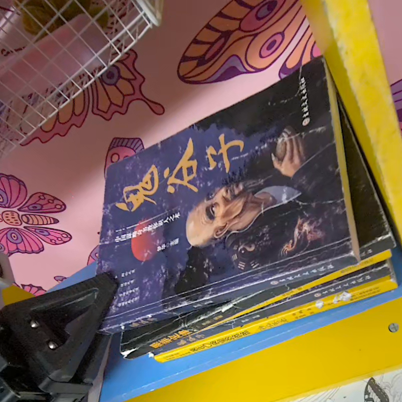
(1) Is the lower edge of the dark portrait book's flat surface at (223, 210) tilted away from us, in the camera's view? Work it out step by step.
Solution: Normal (right, down, forward): x=-0.56, y=-0.49, z=-0.66
Result: no
